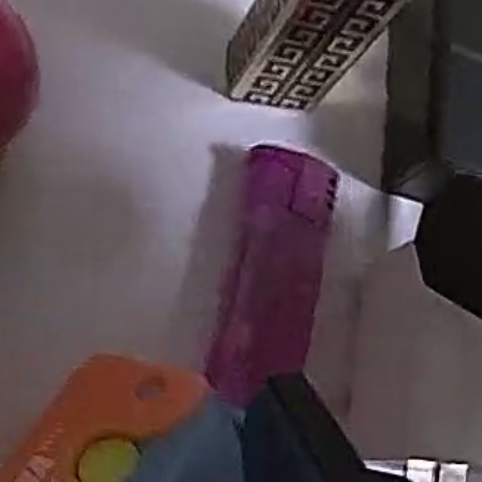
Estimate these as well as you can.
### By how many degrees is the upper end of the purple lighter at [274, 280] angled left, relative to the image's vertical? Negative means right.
-13

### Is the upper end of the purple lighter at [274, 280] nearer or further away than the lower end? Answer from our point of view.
further away

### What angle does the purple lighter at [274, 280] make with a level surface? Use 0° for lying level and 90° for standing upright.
3°

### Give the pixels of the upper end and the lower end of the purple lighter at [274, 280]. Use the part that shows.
[300, 150] and [242, 410]

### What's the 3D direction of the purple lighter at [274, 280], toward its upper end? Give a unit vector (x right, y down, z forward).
x=0.21, y=-0.94, z=0.27

